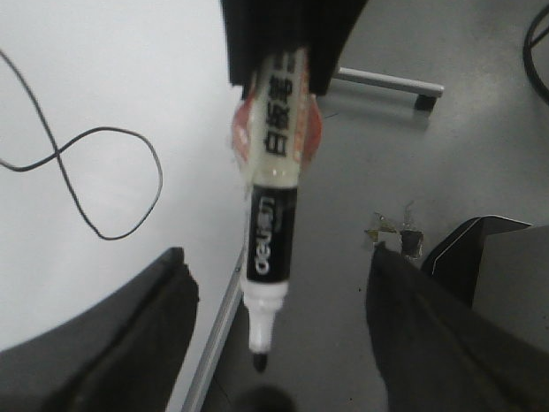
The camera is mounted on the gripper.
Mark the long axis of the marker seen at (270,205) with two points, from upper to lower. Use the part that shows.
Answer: (281,47) and (258,371)
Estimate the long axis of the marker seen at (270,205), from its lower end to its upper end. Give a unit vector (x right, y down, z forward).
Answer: x=0.07, y=-0.97, z=-0.24
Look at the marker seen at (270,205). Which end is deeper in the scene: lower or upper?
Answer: Lower.
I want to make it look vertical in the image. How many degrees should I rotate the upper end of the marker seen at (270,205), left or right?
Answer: Turn it left by 4°.
